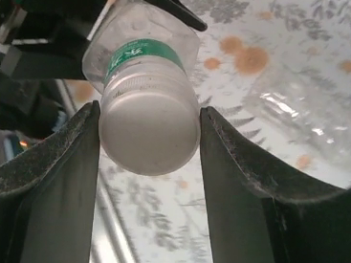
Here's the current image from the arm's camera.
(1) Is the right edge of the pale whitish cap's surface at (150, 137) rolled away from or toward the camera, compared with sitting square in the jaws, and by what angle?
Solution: 0°.
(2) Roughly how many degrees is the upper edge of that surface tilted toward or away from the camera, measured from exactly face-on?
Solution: Toward by 37°.
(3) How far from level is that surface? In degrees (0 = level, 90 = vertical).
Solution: 63°.
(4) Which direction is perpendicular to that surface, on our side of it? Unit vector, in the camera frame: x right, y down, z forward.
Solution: (0.04, 0.59, -0.81)
